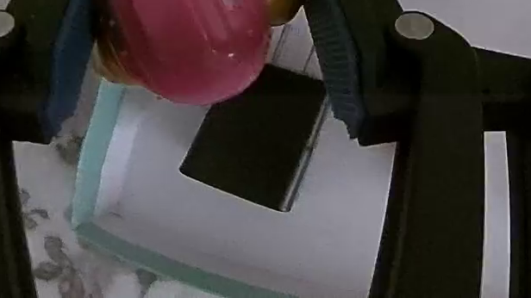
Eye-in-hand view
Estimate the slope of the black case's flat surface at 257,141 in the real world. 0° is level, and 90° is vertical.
5°.
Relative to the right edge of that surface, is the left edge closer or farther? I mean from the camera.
Farther.
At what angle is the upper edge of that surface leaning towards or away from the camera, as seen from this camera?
6° towards.
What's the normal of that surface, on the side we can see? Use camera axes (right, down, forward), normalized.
x=-0.19, y=0.11, z=-0.98
